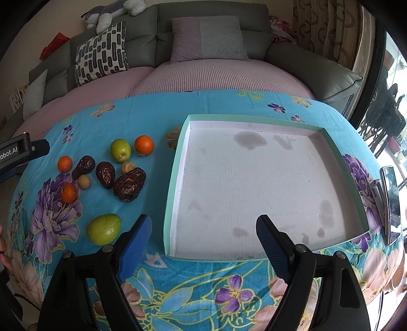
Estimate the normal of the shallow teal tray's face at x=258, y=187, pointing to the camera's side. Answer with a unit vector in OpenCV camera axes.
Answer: [-0.03, -0.63, -0.78]
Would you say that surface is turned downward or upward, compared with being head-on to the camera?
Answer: up
